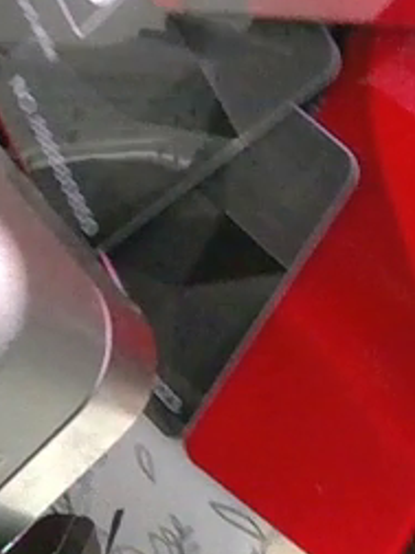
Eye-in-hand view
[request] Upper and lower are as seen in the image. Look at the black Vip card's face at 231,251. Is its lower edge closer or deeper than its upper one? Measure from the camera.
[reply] Deeper
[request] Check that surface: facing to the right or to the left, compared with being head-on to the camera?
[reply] Left
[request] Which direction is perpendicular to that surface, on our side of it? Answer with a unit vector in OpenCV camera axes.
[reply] x=-0.58, y=0.18, z=-0.80
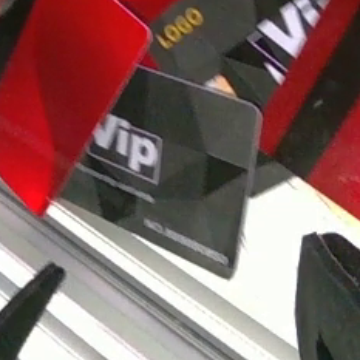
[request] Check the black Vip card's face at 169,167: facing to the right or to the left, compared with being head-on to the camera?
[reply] Left
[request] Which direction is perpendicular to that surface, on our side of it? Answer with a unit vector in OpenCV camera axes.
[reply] x=-0.52, y=0.39, z=-0.76
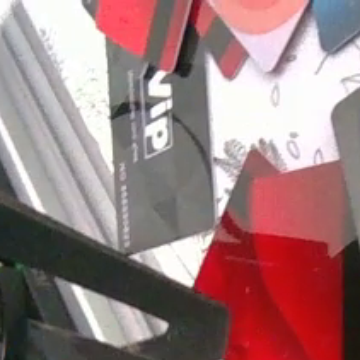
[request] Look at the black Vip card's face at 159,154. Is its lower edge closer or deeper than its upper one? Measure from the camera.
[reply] Closer
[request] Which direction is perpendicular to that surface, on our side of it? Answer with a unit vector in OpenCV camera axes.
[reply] x=-0.83, y=-0.13, z=-0.54
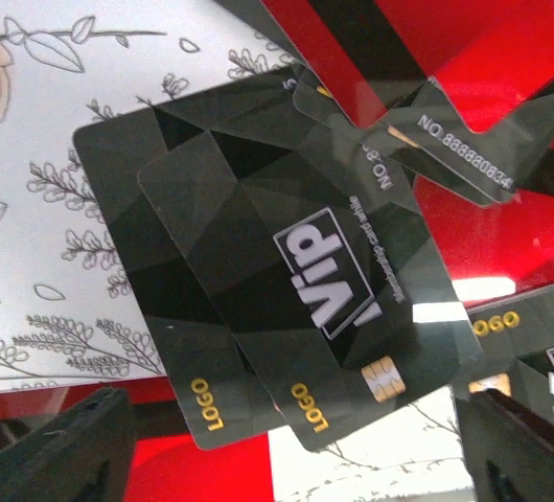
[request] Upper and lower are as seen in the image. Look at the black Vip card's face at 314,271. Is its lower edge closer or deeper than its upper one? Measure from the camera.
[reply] Deeper
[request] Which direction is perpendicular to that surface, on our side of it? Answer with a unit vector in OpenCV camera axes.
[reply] x=0.06, y=0.26, z=-0.96
